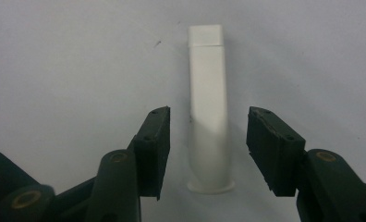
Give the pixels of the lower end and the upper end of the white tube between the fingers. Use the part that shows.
x=211, y=193 and x=207, y=25
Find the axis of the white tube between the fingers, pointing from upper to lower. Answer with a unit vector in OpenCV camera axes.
x=0.01, y=1.00, z=-0.09
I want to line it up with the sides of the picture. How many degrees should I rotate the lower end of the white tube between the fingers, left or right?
turn it 1 deg left
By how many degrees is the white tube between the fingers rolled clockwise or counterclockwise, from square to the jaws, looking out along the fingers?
1 deg counterclockwise
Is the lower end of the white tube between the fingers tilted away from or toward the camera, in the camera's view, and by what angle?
6 deg toward
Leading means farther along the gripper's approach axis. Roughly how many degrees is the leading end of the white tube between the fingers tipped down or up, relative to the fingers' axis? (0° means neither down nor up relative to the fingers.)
67 deg up
